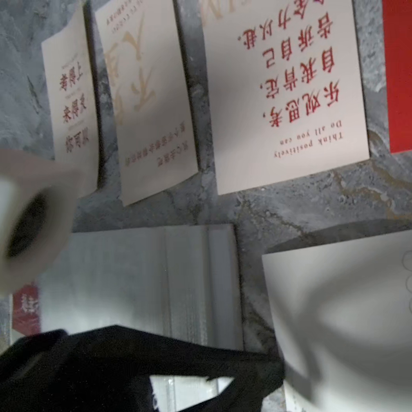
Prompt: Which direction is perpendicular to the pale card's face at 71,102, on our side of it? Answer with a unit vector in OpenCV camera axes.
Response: [-0.83, 0.00, -0.56]

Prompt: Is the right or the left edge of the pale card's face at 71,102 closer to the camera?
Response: right

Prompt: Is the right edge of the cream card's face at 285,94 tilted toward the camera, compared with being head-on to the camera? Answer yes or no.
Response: yes

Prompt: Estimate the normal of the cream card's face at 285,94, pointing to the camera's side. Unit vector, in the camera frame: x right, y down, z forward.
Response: [-0.83, 0.00, -0.56]

